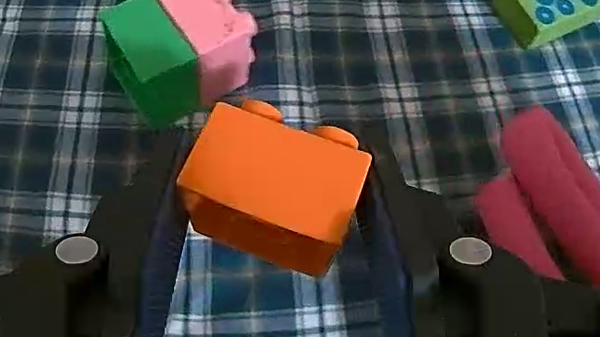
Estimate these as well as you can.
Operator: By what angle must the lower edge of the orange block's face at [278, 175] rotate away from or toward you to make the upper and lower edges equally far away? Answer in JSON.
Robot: {"turn": "away", "degrees": 18}
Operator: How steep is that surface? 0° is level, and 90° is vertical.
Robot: 5 deg
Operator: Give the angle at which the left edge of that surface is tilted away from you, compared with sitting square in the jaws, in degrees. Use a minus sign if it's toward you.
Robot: -3
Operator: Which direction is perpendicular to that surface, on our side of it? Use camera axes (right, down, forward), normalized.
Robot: [0.11, -0.33, -0.94]
